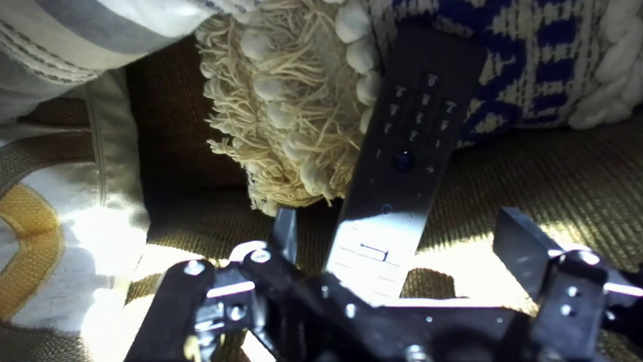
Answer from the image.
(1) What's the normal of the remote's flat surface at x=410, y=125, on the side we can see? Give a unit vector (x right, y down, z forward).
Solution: [-0.15, 0.15, -0.98]
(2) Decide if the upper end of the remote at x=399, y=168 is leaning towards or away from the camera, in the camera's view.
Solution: towards
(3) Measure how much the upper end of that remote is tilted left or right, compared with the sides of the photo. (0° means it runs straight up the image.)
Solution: 19° right
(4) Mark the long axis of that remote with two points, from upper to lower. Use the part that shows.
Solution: x=447, y=30 and x=353, y=297
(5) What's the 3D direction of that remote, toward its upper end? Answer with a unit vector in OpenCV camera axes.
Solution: [0.29, -0.93, -0.22]
